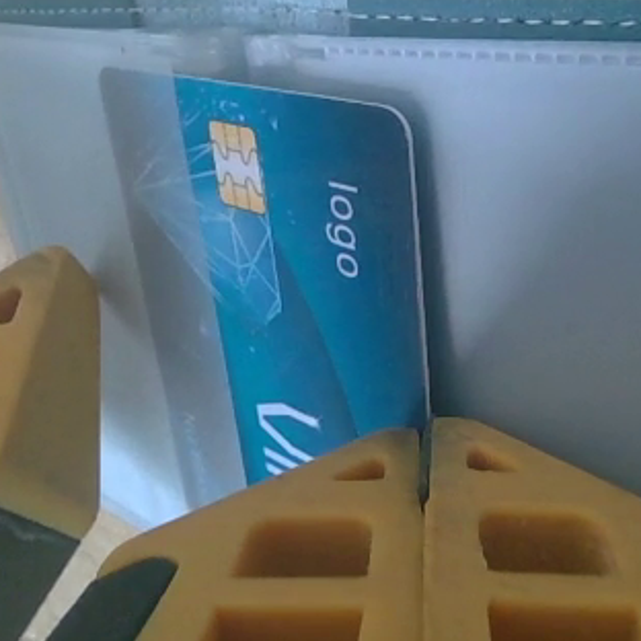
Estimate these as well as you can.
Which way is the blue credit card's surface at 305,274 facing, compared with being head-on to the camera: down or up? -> down
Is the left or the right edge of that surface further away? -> left
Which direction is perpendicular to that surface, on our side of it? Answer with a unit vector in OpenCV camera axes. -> (-0.67, 0.42, -0.61)
